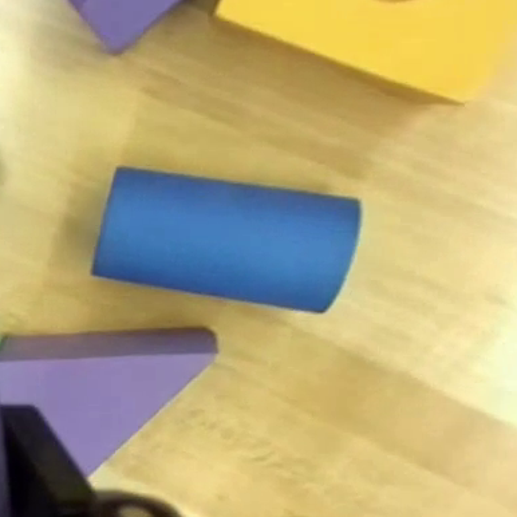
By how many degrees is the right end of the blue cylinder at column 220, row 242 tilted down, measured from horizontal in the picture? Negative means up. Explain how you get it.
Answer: Ends: right column 351, row 263; left column 101, row 224
Result: 9
